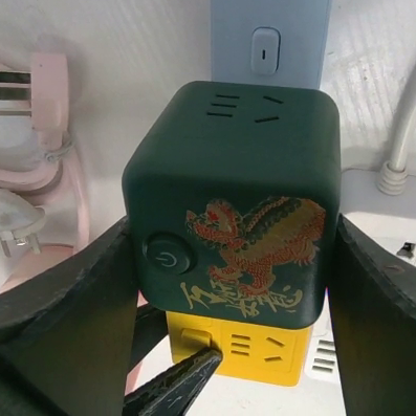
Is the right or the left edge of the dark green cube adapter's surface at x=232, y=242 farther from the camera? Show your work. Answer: Normal (right, down, forward): (-0.23, 0.60, -0.77)
Result: the left edge
